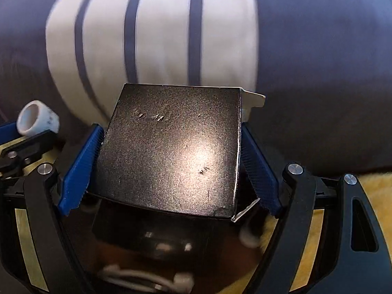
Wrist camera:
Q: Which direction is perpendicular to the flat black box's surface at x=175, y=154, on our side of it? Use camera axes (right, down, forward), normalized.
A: (-0.05, -0.42, -0.91)
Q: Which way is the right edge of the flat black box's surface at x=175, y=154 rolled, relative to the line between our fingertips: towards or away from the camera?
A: towards
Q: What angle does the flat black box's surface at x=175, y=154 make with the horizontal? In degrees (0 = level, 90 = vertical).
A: 3 degrees
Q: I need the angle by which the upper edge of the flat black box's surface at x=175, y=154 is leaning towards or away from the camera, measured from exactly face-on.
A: 23 degrees away
